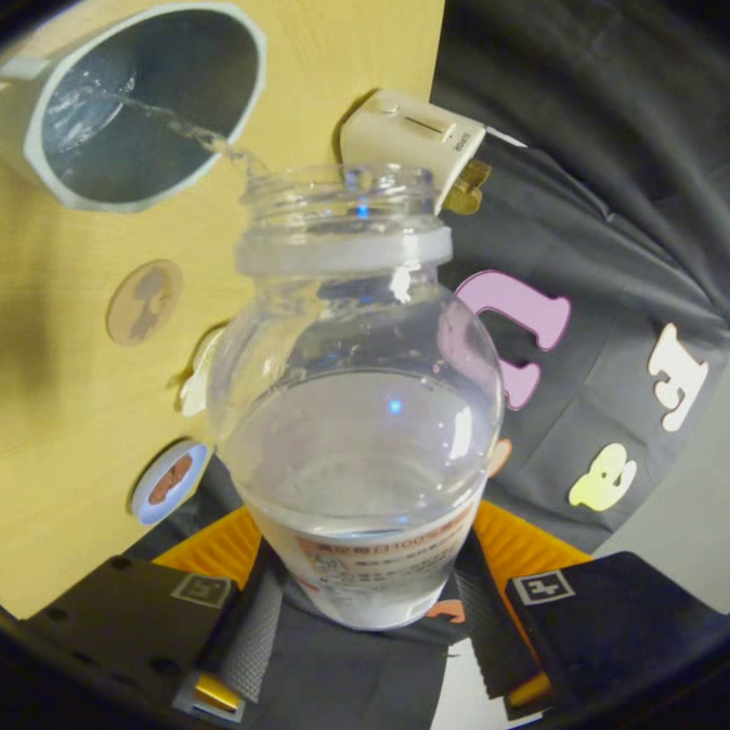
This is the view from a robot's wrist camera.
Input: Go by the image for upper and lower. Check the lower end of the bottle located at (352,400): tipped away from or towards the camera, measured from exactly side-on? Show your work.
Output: Ends: lower (382,629); upper (334,166)
Axis, upper to lower (right, down, forward): x=0.07, y=0.99, z=0.14
Result: away
